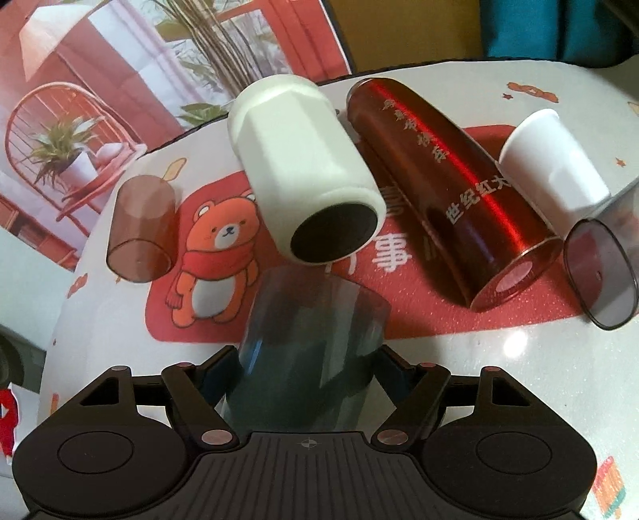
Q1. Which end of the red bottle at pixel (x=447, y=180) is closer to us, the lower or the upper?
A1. the lower end

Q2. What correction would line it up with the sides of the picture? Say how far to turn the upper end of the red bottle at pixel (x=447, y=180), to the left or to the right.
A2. turn it to the right by 39°

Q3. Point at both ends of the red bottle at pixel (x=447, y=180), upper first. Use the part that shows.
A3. (x=356, y=83) and (x=521, y=291)

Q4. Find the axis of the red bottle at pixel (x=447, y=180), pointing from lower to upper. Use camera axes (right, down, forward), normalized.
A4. [-0.24, -0.78, 0.58]

